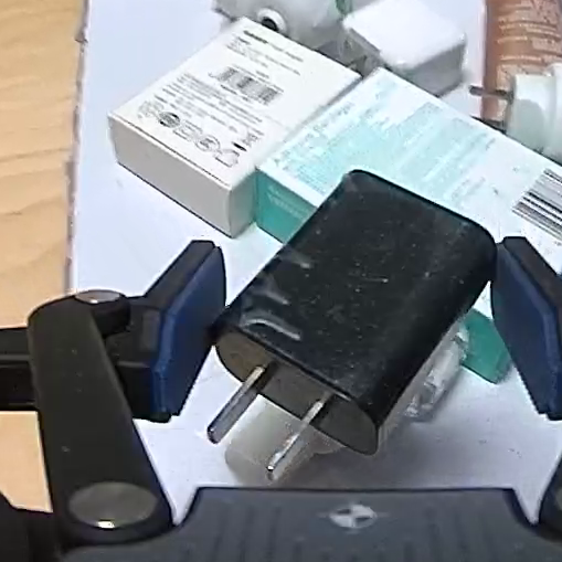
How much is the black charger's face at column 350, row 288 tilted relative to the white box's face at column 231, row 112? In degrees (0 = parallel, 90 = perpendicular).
2°.
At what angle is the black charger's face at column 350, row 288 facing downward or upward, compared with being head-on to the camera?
Upward by 35°.
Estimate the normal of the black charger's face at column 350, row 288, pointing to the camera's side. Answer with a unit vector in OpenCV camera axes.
[-0.04, -0.58, -0.81]
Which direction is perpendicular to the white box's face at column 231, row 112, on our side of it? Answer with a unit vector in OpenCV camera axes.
[-0.01, -0.59, -0.81]
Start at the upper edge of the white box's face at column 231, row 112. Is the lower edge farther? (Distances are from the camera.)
No.
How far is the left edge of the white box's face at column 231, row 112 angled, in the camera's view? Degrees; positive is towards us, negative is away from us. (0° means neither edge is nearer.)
-3
